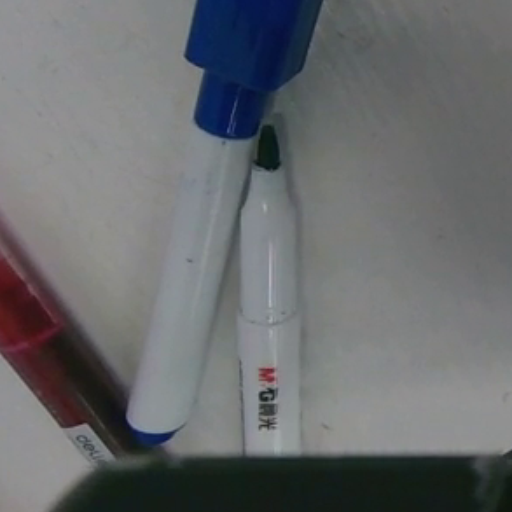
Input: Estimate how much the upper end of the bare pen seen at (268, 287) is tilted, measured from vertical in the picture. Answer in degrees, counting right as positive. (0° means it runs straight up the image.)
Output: 0
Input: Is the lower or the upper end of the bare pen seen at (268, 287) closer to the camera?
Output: Upper.
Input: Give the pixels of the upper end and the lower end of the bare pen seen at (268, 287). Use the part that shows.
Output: (267, 122) and (270, 457)
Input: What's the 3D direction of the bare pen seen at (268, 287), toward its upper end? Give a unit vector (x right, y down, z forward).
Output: (-0.02, -0.86, -0.51)
